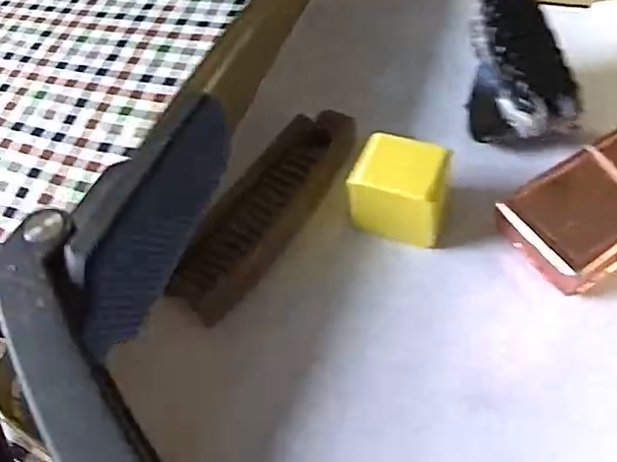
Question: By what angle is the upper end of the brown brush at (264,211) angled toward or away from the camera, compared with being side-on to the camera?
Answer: away by 24°

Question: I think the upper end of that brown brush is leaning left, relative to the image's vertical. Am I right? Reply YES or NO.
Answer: NO

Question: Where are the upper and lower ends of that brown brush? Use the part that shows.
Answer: (341,110) and (188,311)

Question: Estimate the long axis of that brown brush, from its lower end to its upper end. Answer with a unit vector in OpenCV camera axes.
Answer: [0.51, -0.76, 0.40]

